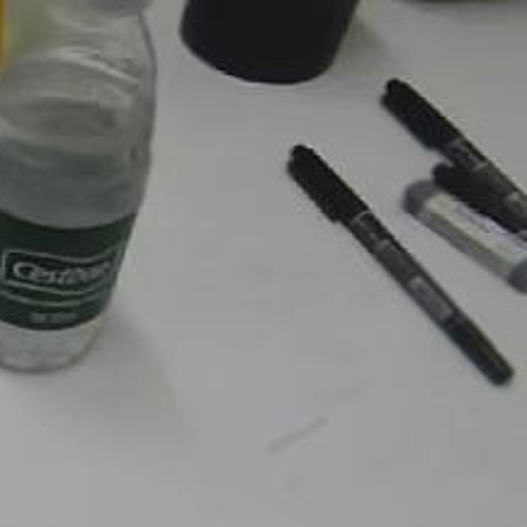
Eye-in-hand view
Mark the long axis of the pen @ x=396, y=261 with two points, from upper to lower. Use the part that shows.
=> x=292, y=149 and x=508, y=381
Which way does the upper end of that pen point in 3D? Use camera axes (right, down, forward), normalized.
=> x=-0.51, y=-0.68, z=0.52
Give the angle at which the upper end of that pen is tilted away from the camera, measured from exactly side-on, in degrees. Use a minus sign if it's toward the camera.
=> 29
